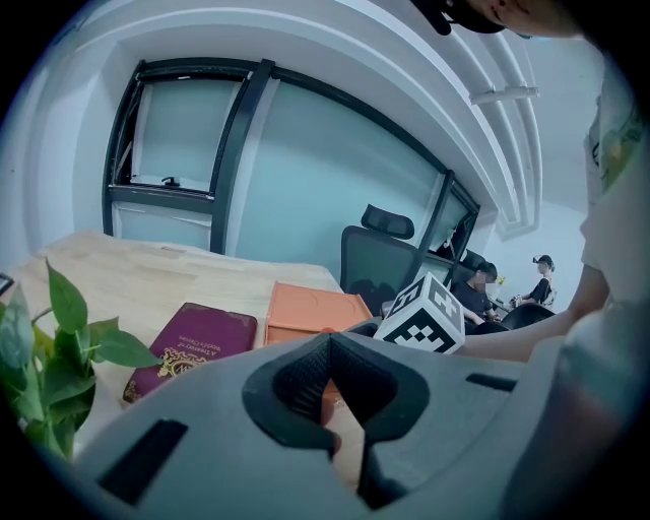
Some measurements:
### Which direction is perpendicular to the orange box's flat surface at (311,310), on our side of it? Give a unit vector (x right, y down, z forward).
[0.31, -0.88, -0.36]

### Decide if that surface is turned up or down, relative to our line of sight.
up

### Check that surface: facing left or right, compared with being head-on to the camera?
right

